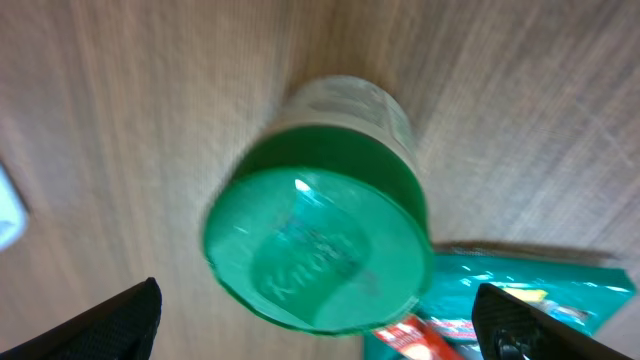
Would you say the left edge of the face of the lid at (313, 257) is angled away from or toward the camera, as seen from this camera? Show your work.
Normal (right, down, forward): [-0.14, 0.46, -0.88]
Result: Away.
